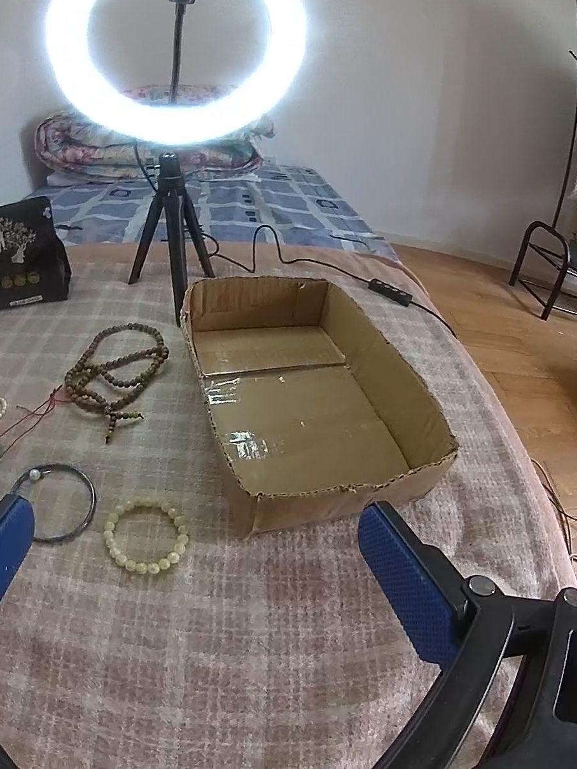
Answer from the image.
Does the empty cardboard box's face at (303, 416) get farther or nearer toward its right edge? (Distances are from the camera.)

Farther.

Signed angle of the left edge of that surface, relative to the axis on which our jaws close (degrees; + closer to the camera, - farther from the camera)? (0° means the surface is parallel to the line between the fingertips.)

-1

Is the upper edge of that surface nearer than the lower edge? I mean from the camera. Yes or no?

No.

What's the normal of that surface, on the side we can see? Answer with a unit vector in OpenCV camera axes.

[0.15, -0.75, -0.64]

